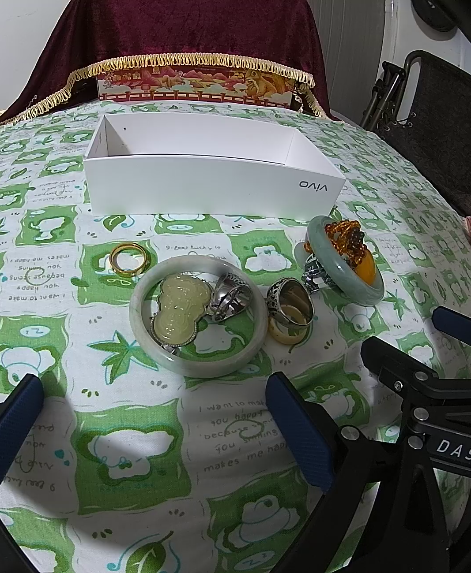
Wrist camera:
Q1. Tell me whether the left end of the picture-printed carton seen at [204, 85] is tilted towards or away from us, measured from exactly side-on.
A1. Towards

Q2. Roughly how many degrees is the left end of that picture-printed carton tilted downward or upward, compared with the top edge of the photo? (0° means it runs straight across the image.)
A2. 4 deg up

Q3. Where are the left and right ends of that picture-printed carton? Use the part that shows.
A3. [97, 88] and [309, 102]

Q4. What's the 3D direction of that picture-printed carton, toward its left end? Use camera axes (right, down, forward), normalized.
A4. (-0.96, 0.02, -0.28)

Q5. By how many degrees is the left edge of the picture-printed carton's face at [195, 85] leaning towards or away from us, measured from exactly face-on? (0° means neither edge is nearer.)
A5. 8 deg towards

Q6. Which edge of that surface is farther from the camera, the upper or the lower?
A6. Lower

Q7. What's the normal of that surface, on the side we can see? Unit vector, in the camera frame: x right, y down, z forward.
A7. (0.17, 0.83, -0.53)

